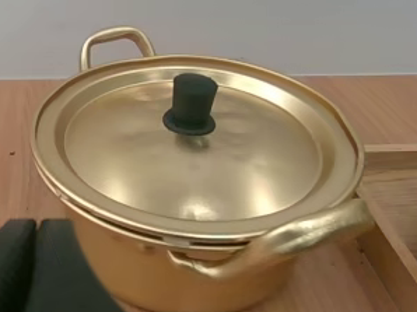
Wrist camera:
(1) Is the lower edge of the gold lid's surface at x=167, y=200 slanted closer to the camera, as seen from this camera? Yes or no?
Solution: yes
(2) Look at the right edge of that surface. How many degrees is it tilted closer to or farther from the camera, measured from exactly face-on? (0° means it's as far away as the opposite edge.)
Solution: 5° farther from the camera
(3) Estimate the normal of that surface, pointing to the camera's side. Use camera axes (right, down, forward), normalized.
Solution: (0.09, -0.82, -0.57)
